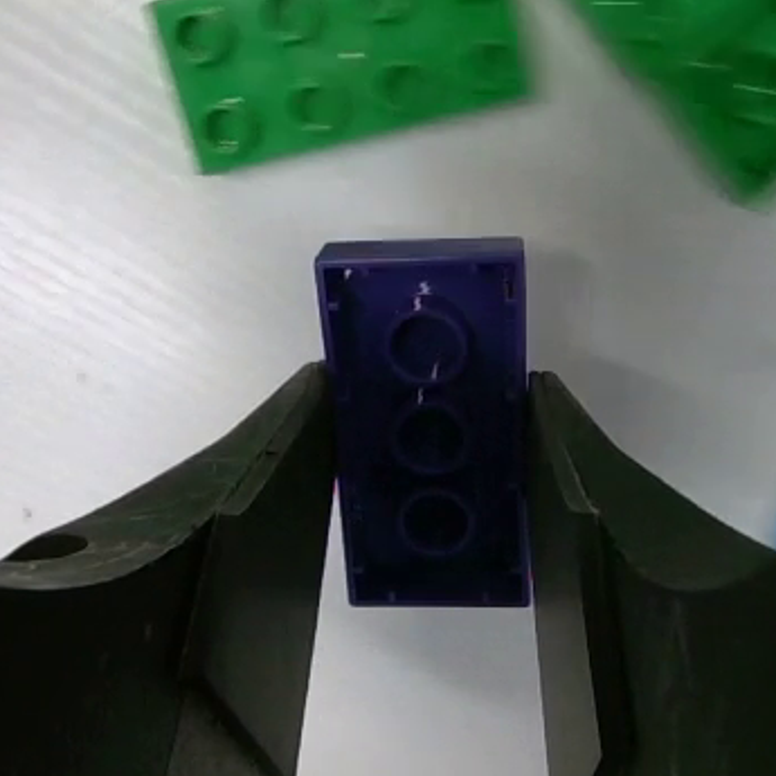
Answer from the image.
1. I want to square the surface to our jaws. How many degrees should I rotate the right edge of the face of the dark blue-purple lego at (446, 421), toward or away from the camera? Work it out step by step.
Normal (right, down, forward): [-0.05, 0.34, -0.94]
Line between the fingertips: [1.00, 0.01, -0.09]
Result: Turn it toward the camera by 3 degrees
